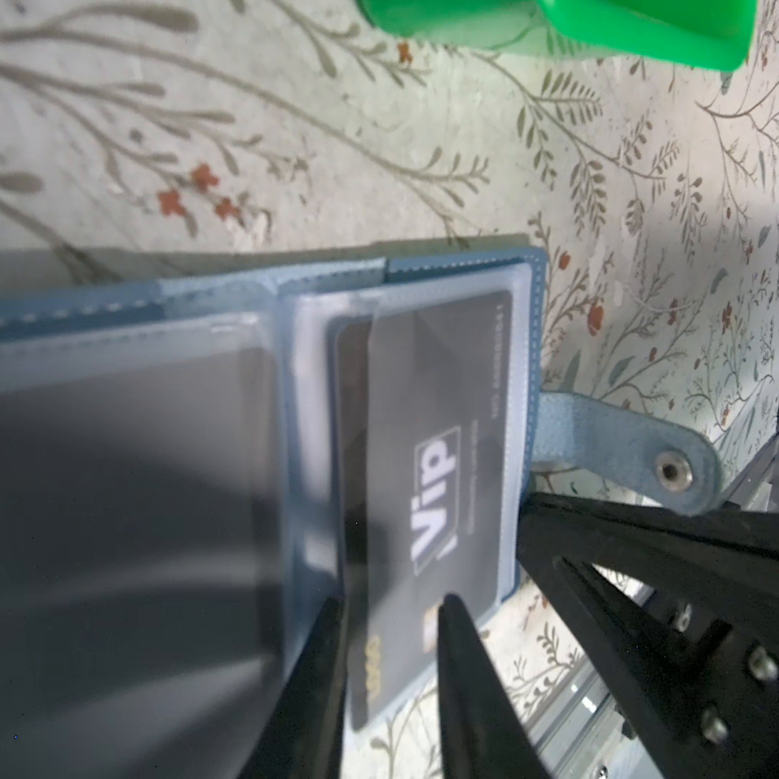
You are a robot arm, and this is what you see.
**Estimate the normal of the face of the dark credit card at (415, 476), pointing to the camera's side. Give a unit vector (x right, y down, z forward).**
[0.68, 0.22, -0.70]

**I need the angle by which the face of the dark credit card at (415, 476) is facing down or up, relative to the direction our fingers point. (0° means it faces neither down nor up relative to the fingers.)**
13 degrees up

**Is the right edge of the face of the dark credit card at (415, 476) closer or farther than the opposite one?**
farther

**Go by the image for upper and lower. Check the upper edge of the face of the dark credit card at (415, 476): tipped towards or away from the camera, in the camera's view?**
towards the camera

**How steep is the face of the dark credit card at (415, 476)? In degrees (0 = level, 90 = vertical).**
1 degree

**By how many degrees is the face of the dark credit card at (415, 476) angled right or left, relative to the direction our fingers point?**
43 degrees right

